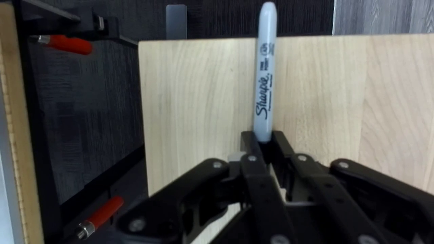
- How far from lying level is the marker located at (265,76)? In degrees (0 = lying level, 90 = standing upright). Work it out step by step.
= Ends: lower (262,142); upper (268,2)
Axis, upper to lower (right, down, forward): [-0.02, 0.99, 0.13]
Up: [-0.13, 0.18, -0.97]
Result: 3 degrees
